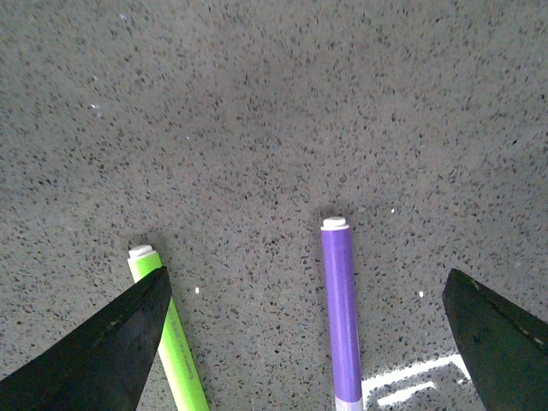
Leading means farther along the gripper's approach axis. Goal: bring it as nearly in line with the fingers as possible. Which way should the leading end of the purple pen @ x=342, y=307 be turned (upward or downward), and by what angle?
turn it down by 61 degrees
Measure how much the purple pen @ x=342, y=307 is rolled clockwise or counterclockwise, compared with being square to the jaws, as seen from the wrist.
CCW by 7 degrees
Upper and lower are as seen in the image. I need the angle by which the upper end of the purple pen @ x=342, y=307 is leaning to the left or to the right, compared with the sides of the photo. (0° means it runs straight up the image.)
left by 4 degrees
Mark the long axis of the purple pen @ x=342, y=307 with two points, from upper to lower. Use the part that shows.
x=335, y=216 and x=350, y=410
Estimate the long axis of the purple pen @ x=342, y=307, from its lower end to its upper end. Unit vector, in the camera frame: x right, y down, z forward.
(-0.08, -1.00, 0.00)
